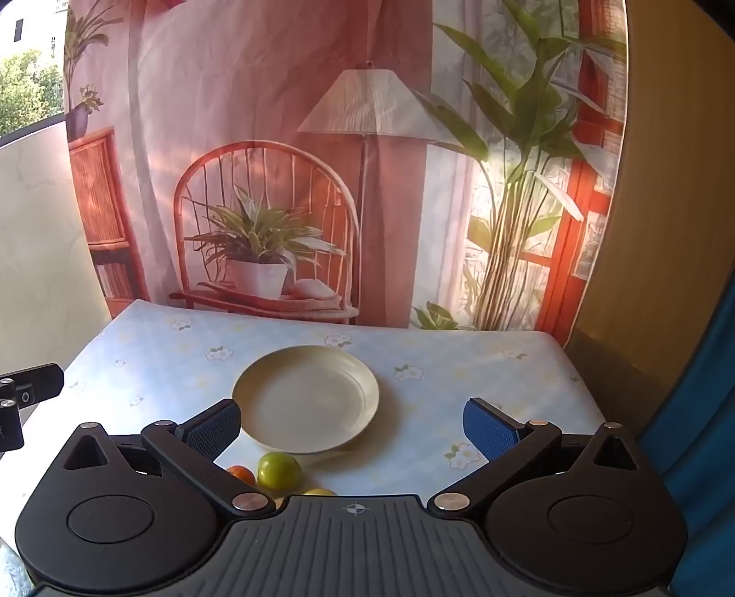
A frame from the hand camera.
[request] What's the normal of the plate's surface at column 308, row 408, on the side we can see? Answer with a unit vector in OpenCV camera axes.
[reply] [0.04, -0.85, -0.53]
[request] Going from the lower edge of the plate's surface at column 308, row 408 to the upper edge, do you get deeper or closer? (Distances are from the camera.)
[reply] Deeper
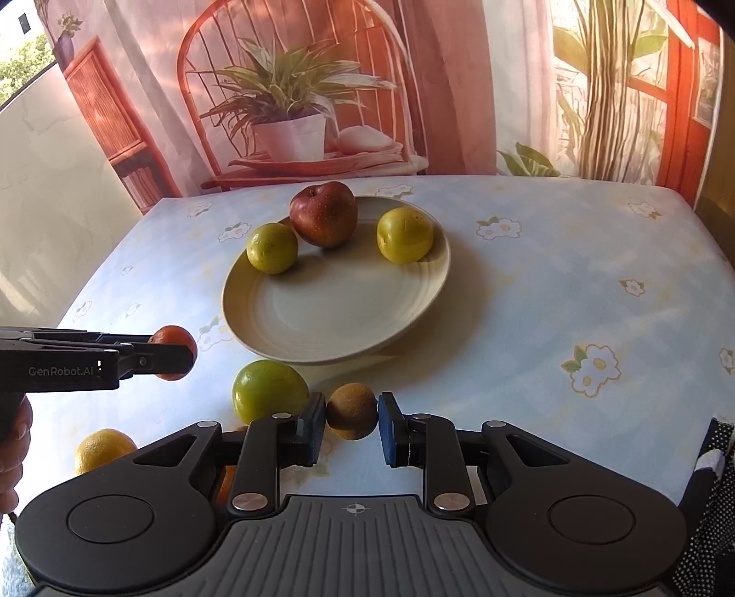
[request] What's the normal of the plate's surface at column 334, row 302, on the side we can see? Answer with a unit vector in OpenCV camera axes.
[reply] [-0.20, -0.66, -0.72]
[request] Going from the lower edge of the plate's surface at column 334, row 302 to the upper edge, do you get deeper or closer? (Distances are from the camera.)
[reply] Deeper
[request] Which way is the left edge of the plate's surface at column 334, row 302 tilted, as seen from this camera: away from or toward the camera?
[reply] Away from the camera
